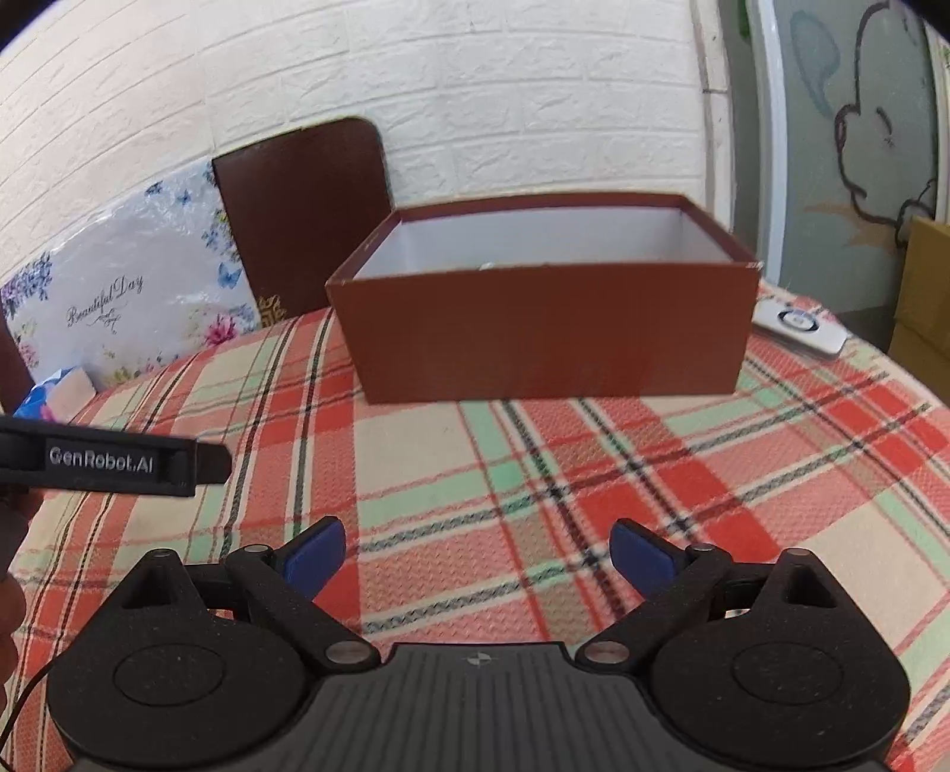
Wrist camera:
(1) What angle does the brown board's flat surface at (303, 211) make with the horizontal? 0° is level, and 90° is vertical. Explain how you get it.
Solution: Normal (right, down, forward): x=0.18, y=0.46, z=-0.87
Up: x=-0.16, y=-0.84, z=-0.52
Result: 88°
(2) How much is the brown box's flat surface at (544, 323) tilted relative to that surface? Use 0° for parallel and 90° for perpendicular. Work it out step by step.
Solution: Normal (right, down, forward): x=-0.11, y=0.65, z=-0.75
Other normal: x=0.18, y=0.46, z=-0.87
Result: 21°
